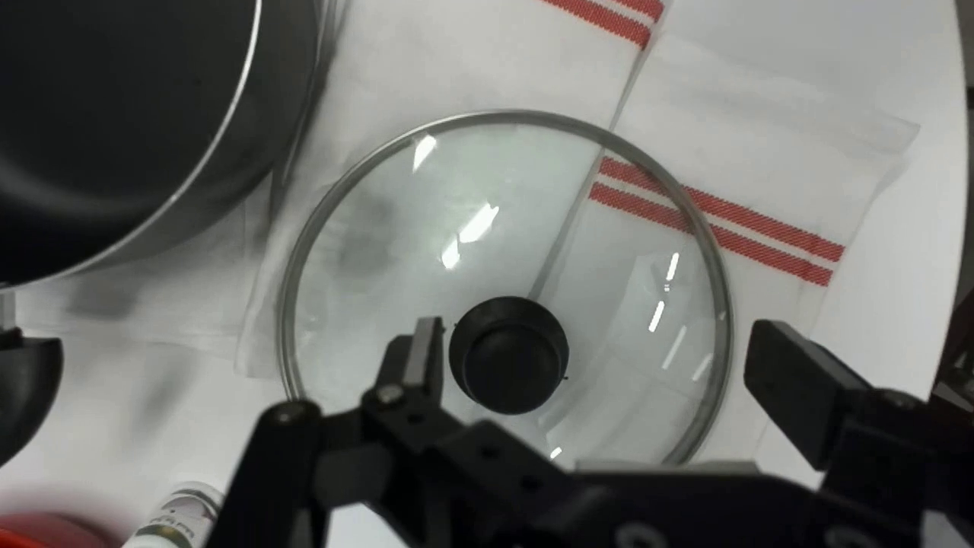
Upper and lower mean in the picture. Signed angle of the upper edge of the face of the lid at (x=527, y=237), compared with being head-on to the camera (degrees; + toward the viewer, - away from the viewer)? 5
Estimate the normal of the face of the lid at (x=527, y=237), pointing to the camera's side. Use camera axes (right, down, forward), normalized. (-0.02, 0.16, -0.99)
